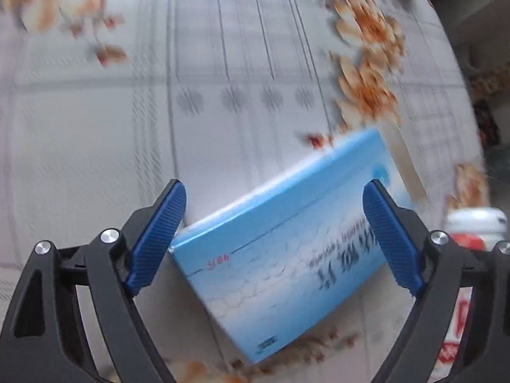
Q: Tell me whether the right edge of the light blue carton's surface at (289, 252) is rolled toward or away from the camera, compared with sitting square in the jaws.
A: away
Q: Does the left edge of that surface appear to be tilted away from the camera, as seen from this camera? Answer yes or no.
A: no
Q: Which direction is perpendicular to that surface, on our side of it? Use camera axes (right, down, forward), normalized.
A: [0.35, -0.04, -0.94]
